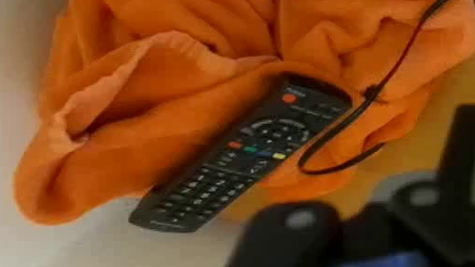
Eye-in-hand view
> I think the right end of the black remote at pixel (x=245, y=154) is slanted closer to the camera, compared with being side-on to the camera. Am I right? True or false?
True
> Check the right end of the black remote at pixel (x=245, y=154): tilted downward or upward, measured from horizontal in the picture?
Upward
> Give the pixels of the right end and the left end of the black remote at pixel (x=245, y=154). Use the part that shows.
(x=334, y=81) and (x=145, y=237)
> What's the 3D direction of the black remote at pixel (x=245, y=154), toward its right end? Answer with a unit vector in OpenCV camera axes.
x=0.49, y=-0.46, z=-0.74
